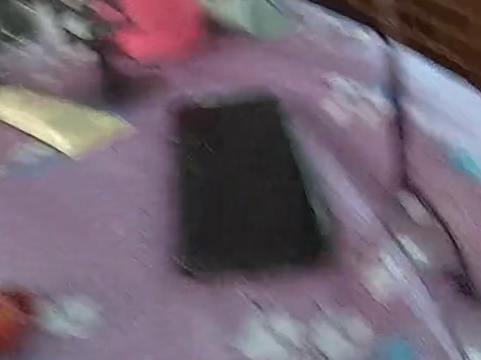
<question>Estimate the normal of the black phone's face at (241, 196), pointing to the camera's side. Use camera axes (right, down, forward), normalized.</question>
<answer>x=-0.12, y=-0.80, z=-0.59</answer>
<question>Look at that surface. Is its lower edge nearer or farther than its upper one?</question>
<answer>Nearer.</answer>
